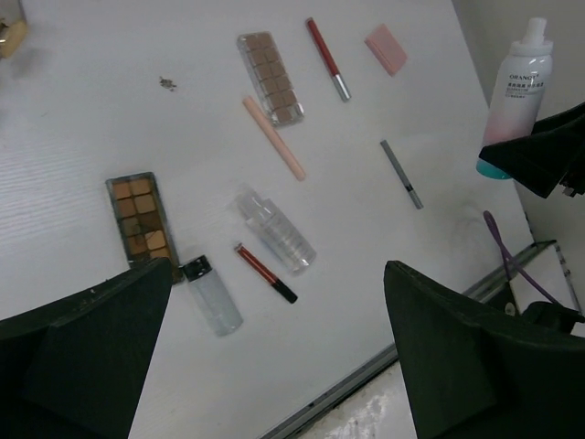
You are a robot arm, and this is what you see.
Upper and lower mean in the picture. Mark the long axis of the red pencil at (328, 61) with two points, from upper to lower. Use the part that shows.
(308, 19) and (348, 100)

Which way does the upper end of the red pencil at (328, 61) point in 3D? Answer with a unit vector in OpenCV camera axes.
(-0.46, -0.88, -0.10)

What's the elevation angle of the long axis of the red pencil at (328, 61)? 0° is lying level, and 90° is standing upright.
0°.

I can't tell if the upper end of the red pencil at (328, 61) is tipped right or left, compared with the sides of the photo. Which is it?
Left.

